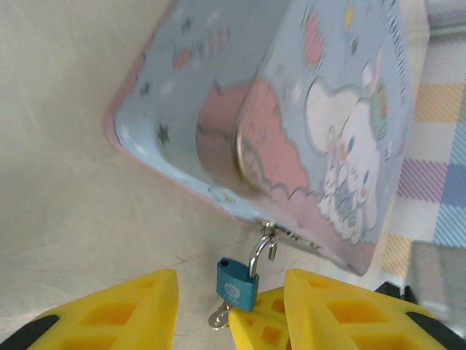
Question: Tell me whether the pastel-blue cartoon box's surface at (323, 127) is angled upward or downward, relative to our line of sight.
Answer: downward

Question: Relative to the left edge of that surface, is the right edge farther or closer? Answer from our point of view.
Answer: farther

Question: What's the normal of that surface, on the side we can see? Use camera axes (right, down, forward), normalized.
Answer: [0.74, 0.19, -0.64]

